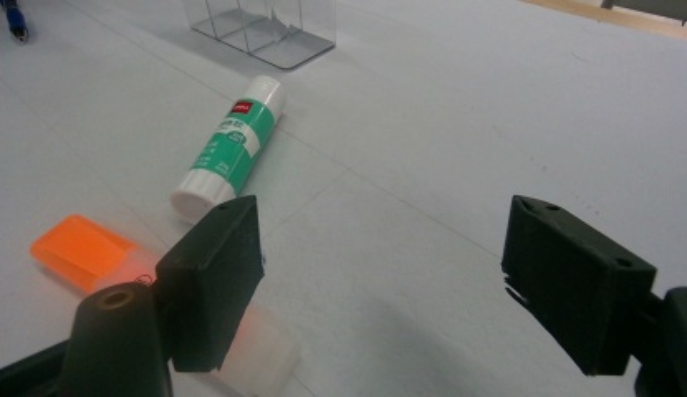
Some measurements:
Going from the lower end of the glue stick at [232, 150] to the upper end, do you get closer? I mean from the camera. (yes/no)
no
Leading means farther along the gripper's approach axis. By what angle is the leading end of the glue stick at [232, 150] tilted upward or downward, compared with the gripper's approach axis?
30 deg up
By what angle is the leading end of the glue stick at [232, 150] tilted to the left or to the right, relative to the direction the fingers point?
14 deg right
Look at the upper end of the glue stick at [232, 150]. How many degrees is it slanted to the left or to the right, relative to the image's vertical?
34 deg right
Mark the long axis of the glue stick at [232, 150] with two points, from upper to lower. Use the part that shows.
[278, 82] and [186, 219]
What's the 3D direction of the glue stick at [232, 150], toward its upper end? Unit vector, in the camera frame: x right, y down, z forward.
(0.22, -0.72, 0.65)
